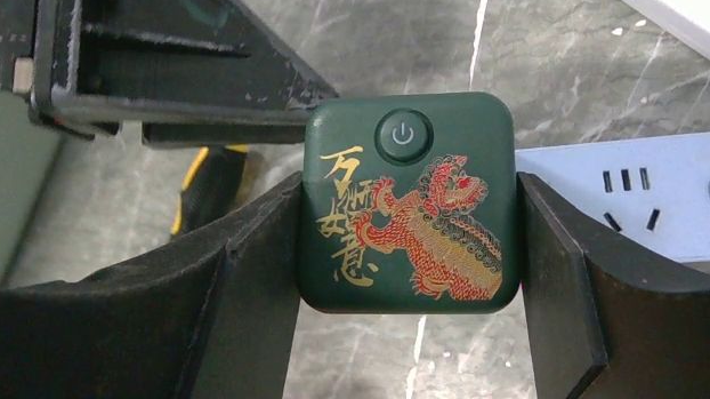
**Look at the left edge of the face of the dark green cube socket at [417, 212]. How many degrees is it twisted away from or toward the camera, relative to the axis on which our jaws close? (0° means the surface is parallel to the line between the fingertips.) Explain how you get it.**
Normal (right, down, forward): [-0.26, -0.11, -0.96]
Line between the fingertips: [0.99, 0.01, -0.17]
Result: 6 degrees away

